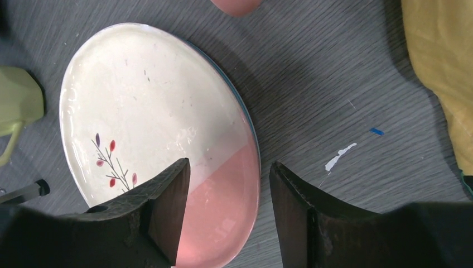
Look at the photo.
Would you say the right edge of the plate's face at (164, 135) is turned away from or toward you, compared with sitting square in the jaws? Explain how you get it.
Normal (right, down, forward): [-0.43, 0.25, -0.87]
Line between the fingertips: [1.00, 0.00, 0.02]
Result: toward
